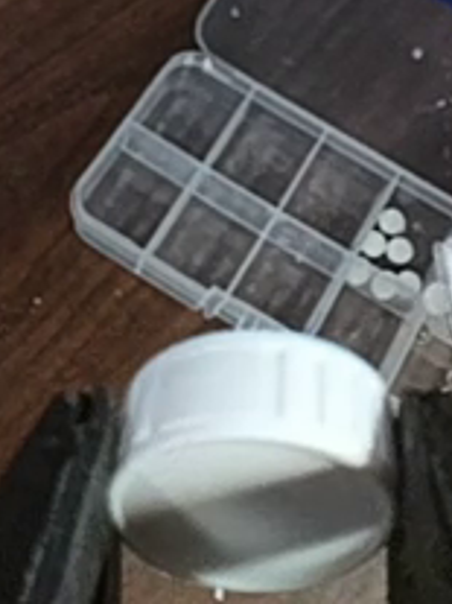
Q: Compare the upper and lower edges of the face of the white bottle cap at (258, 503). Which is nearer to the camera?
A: Upper
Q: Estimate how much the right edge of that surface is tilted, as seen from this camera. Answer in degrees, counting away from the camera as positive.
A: -3
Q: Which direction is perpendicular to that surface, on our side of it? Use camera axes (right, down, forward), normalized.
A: x=-0.06, y=0.66, z=-0.75
